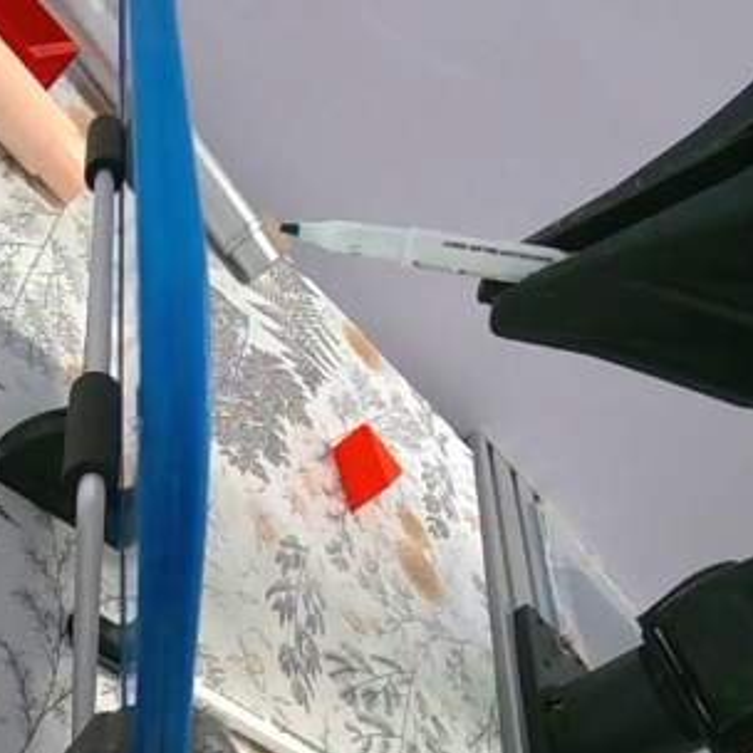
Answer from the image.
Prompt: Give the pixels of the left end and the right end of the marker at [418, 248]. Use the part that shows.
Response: [280, 228] and [560, 269]

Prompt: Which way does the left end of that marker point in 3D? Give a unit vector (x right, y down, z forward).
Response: x=-0.98, y=-0.17, z=-0.11

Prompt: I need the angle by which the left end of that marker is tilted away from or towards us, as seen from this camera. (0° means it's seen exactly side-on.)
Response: Towards by 7 deg

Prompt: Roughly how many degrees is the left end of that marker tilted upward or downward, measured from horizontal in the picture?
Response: Up by 8 deg

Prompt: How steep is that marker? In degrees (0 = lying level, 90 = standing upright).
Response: 37 deg

